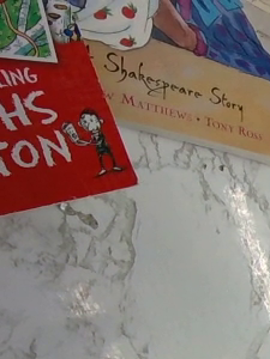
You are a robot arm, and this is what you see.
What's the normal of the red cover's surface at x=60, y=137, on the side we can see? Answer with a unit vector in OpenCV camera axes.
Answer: (0.27, -0.17, -0.95)
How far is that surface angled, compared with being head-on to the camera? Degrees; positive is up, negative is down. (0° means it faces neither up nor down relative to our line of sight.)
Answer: 14
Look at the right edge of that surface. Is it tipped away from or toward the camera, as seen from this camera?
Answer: Away from the camera
